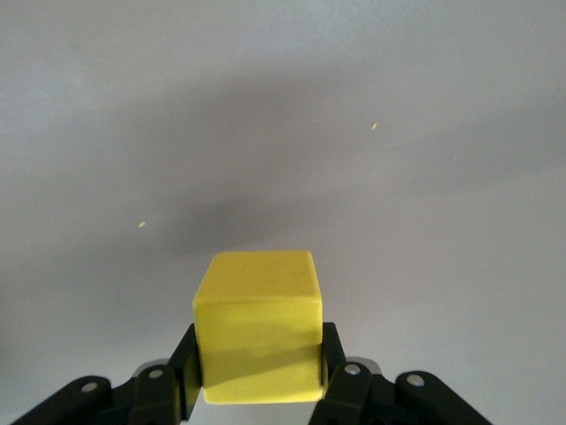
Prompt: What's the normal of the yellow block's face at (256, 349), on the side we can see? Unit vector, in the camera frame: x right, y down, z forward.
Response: [0.00, 0.24, -0.97]

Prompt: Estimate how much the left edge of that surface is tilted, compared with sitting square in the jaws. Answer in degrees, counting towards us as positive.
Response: 0

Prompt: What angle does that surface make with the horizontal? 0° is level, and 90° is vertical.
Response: 12°

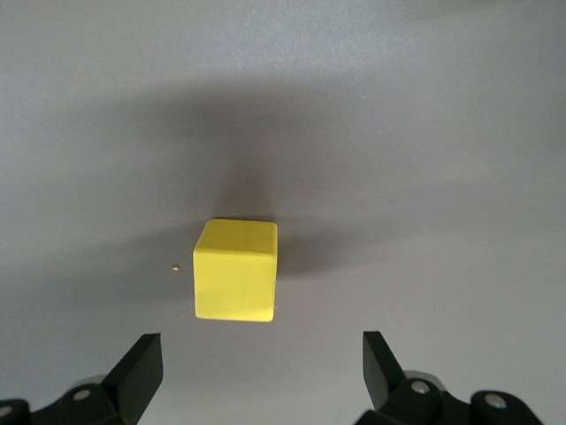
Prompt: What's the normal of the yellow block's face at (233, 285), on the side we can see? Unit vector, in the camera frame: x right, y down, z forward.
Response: [0.00, 0.35, -0.94]

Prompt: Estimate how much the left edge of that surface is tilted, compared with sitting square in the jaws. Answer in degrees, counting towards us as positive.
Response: 0

